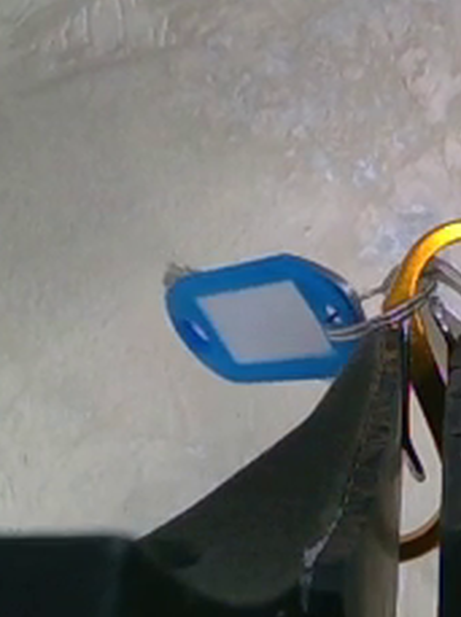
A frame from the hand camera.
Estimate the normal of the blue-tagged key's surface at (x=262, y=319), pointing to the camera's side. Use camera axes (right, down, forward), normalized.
[-0.65, 0.48, -0.58]

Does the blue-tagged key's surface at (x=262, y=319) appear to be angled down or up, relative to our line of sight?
down

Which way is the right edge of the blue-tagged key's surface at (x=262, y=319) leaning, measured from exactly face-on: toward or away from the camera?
toward the camera

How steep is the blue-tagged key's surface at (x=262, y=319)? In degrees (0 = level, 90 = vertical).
82 degrees

